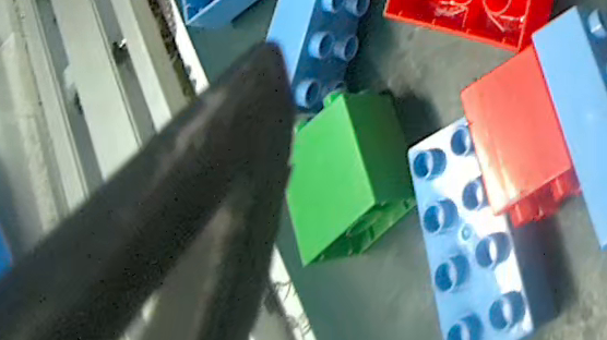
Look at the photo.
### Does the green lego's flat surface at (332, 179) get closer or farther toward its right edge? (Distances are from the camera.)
Closer

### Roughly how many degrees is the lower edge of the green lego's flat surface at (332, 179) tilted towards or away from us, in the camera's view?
0°

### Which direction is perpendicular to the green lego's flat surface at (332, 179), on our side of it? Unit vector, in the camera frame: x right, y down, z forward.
(-0.63, -0.02, -0.78)

